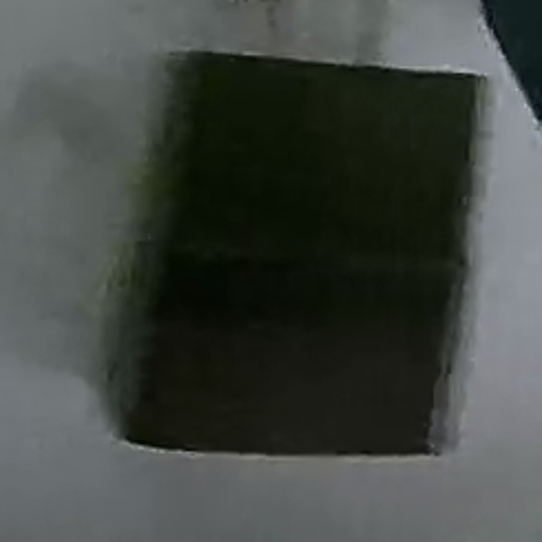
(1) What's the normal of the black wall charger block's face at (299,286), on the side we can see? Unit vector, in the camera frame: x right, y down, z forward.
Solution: (0.21, 0.16, -0.96)
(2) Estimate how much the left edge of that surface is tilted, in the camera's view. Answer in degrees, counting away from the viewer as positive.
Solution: -13
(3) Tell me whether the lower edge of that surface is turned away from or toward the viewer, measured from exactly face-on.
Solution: Away
